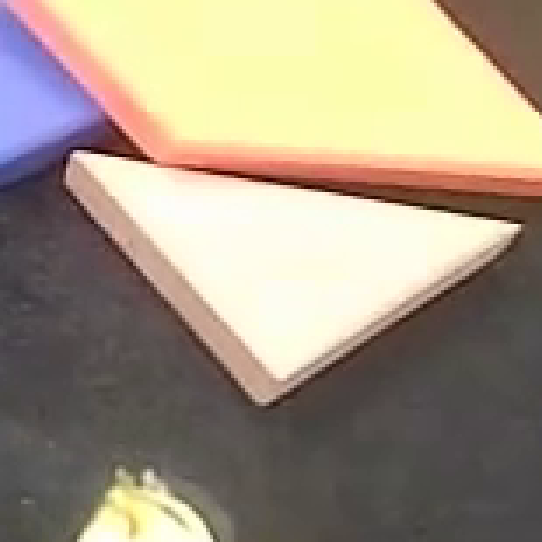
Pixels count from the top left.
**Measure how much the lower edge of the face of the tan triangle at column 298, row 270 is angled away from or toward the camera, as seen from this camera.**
24° toward the camera

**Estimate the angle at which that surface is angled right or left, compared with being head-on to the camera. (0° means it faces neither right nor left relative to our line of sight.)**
18° right

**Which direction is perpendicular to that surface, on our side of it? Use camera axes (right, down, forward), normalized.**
(0.27, -0.39, -0.88)

